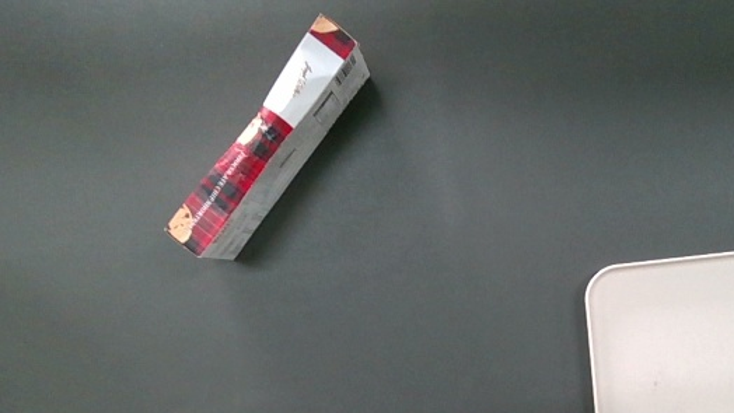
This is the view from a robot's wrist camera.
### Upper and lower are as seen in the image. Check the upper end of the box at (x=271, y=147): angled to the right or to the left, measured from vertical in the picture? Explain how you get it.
Ends: upper (x=350, y=37); lower (x=194, y=254)
Result: right

